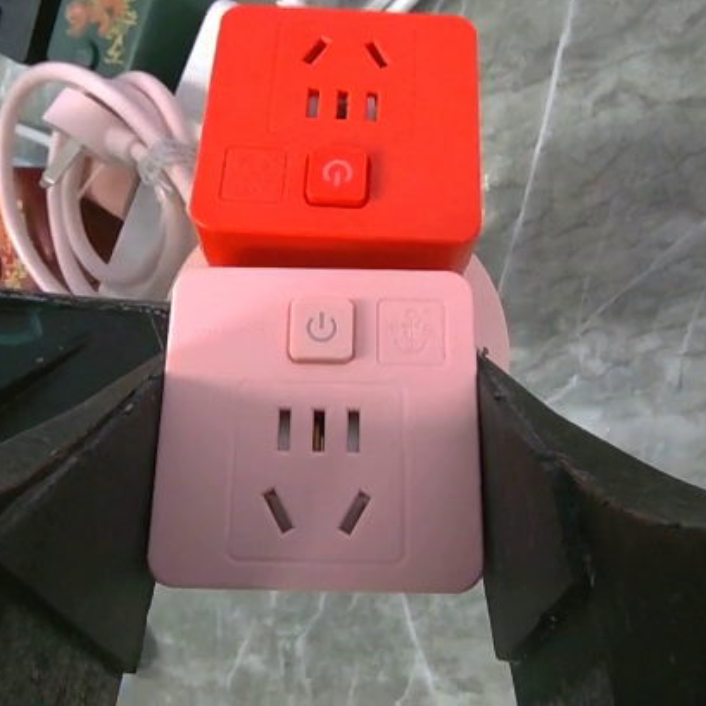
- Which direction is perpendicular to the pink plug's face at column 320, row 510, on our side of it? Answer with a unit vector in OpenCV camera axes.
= [0.01, -0.17, -0.98]
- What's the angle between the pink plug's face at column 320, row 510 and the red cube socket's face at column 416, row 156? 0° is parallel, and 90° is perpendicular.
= 3°
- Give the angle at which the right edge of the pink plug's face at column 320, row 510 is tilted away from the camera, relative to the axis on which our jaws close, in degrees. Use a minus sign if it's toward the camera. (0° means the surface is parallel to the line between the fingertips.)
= 1
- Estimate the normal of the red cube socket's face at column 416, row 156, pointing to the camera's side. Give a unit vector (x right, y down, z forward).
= [0.00, -0.23, -0.97]
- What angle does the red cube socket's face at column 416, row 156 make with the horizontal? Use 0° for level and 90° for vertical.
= 35°
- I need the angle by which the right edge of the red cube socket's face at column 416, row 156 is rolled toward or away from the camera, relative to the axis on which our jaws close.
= 0°
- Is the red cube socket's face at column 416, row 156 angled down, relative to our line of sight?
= No
